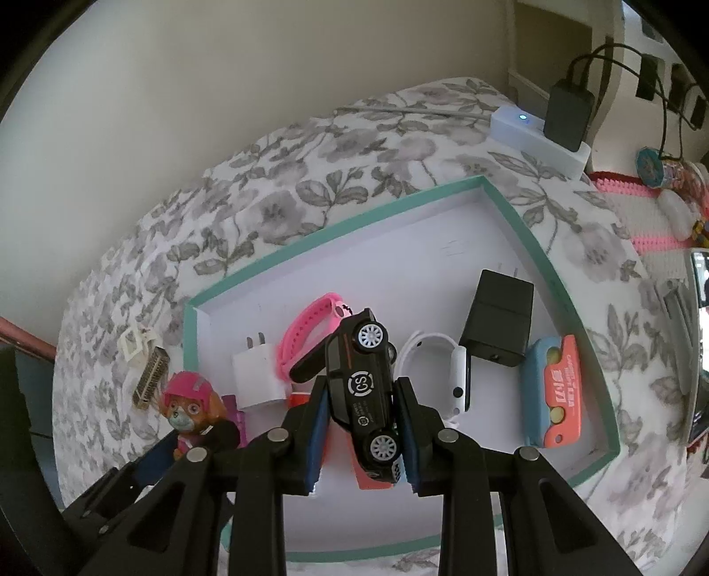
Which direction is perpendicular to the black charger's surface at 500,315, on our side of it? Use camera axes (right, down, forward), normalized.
(-0.25, -0.49, -0.84)
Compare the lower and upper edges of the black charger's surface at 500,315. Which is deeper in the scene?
the upper edge
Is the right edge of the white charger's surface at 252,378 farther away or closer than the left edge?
closer
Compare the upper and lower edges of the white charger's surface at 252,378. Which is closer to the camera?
the lower edge
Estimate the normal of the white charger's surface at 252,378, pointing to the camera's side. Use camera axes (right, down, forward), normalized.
(-0.26, -0.43, -0.86)
